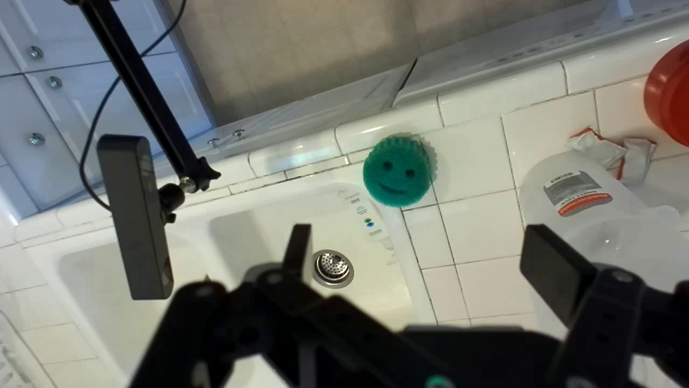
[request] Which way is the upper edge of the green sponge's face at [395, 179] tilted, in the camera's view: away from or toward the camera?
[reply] toward
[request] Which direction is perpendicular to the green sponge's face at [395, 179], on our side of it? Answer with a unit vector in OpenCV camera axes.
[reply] (-0.18, 0.34, -0.93)
